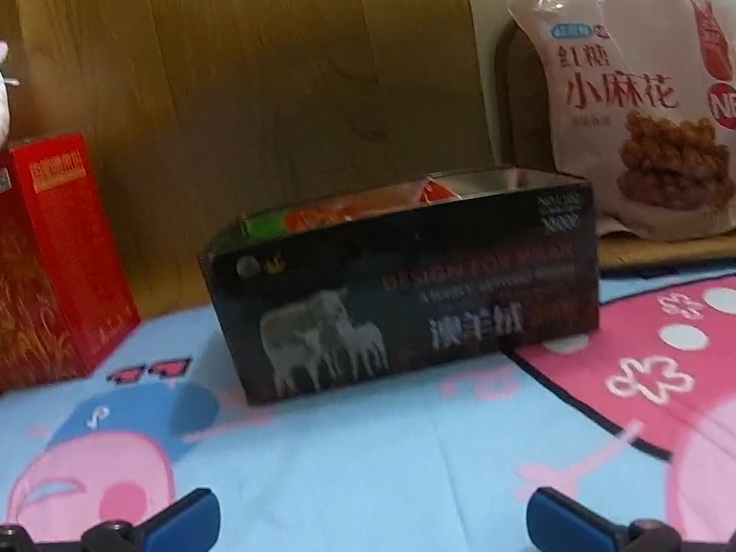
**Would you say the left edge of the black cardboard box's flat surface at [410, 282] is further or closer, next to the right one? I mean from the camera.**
Closer

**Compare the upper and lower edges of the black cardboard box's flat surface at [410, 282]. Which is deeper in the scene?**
Lower

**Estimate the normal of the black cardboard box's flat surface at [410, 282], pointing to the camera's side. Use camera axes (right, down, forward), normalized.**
(0.09, 0.27, -0.96)

